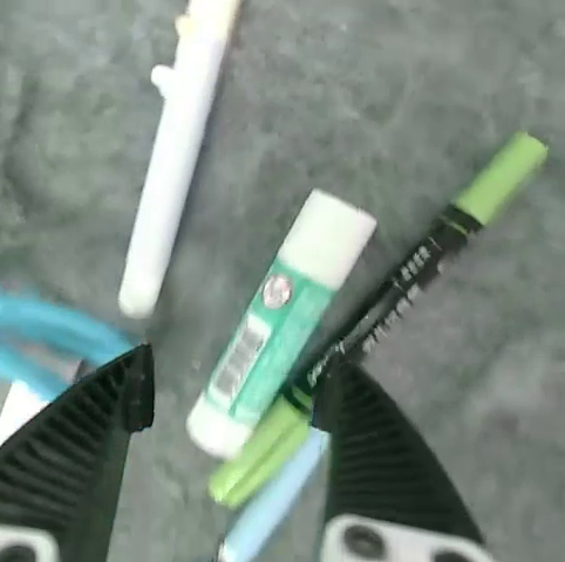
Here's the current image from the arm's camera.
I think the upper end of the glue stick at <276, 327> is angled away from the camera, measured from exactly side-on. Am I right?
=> no
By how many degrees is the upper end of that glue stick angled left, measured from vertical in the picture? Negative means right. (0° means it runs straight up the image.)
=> -29
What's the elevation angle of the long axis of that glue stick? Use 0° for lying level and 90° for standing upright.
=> 1 deg
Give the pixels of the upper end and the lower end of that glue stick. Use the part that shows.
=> <345, 202> and <207, 453>
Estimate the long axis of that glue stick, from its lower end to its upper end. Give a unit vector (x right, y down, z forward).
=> [0.47, -0.87, -0.15]
